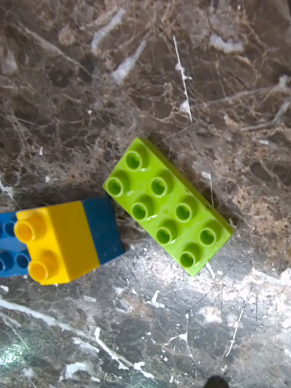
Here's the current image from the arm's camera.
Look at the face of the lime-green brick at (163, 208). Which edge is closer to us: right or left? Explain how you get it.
Normal (right, down, forward): [-0.50, 0.10, -0.86]
Result: right
